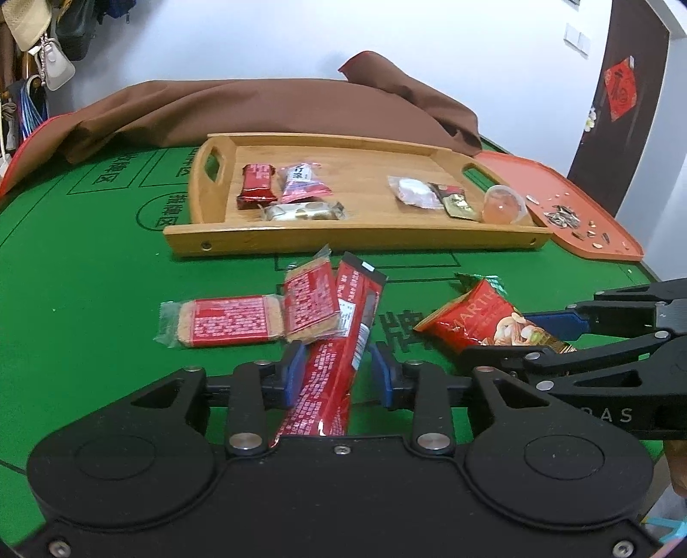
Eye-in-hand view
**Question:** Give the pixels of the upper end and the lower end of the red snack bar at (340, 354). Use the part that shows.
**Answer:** (370, 259) and (309, 449)

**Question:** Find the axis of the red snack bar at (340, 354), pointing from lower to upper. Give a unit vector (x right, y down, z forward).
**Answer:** (0.23, -0.58, 0.78)

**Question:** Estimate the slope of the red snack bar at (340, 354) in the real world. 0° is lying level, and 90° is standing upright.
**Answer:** 3 degrees

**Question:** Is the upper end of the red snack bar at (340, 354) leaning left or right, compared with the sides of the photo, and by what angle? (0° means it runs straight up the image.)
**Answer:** 18 degrees right

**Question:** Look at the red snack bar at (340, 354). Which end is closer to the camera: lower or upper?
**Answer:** The lower end

